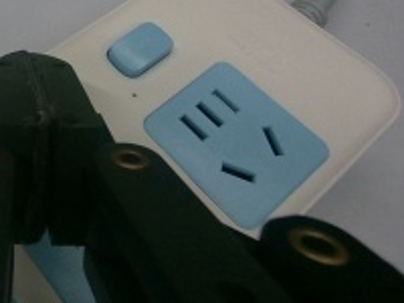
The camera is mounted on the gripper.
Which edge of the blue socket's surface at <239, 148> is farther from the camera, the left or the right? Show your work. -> Normal (right, down, forward): [0.38, -0.36, -0.85]
Result: Right
